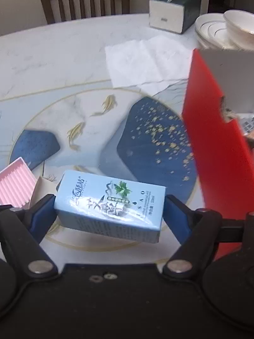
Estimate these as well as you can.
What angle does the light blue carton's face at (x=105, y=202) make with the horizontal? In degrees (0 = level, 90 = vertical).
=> 1°
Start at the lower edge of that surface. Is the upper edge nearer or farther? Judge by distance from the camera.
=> farther
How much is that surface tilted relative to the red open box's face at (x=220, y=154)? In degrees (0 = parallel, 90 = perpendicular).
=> 89°
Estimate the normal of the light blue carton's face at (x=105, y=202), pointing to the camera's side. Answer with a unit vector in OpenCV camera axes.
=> (-0.01, -0.52, -0.85)
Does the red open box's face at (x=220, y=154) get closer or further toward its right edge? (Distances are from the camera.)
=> closer
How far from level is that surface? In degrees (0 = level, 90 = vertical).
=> 90°
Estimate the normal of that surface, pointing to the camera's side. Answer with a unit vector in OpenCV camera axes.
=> (-1.00, 0.05, -0.01)
